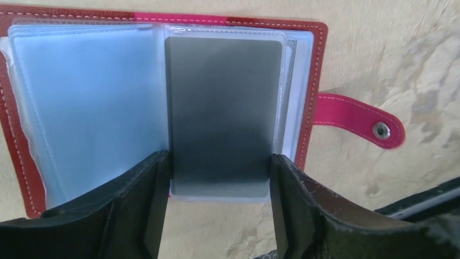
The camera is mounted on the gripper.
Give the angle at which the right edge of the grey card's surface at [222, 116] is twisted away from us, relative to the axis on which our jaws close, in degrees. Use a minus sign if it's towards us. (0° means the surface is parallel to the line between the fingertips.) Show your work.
Normal (right, down, forward): [0.02, 0.37, -0.93]
Line between the fingertips: [1.00, 0.01, -0.01]
Result: 1

